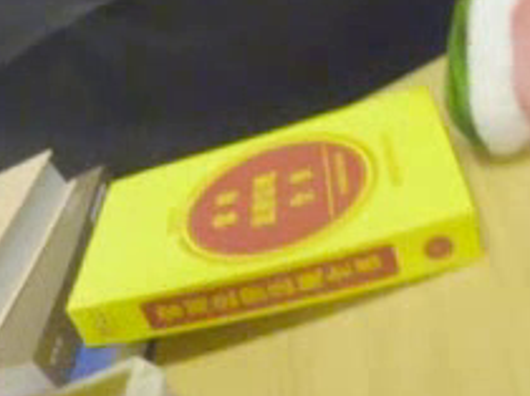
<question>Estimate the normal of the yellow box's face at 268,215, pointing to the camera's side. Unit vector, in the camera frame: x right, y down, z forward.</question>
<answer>(-0.33, -0.75, -0.57)</answer>
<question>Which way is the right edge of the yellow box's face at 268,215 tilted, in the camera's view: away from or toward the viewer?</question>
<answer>Toward the viewer</answer>
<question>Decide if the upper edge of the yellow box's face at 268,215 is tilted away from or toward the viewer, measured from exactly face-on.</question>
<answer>Away from the viewer</answer>
